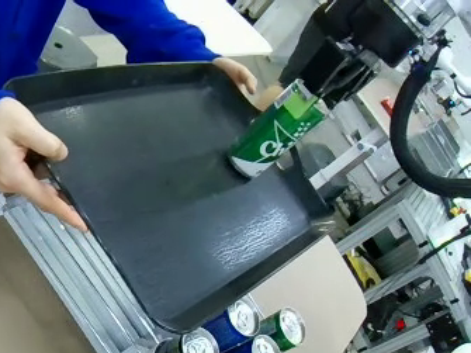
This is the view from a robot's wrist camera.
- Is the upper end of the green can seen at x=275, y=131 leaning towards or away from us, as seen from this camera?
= towards us
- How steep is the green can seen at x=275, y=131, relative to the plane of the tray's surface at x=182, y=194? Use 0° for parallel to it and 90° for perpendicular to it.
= 84 deg
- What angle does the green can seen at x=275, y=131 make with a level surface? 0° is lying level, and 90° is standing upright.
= 85 deg
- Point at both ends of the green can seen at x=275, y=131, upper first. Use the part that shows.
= x=313, y=92 and x=237, y=170
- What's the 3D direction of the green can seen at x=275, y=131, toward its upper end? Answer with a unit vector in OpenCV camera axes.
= [0.58, -0.58, -0.58]
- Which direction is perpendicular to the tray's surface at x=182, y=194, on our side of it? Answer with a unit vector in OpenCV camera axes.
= [0.65, -0.52, -0.55]
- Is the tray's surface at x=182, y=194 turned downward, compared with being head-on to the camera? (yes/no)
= no
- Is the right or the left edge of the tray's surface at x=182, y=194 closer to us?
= the left edge
